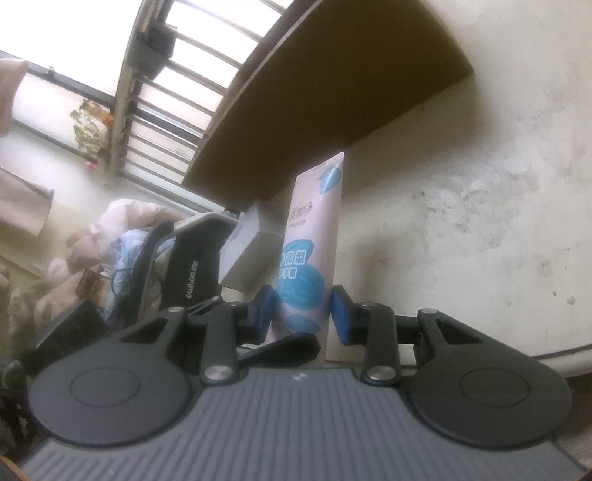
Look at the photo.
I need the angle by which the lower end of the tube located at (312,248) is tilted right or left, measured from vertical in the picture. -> Left by 8°
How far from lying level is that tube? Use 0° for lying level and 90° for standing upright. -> 3°
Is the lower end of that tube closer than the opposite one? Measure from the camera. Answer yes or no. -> Yes
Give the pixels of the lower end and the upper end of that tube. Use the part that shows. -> (297,346) and (325,150)
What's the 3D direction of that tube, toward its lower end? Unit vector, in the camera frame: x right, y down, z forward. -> [-0.15, 0.93, -0.33]
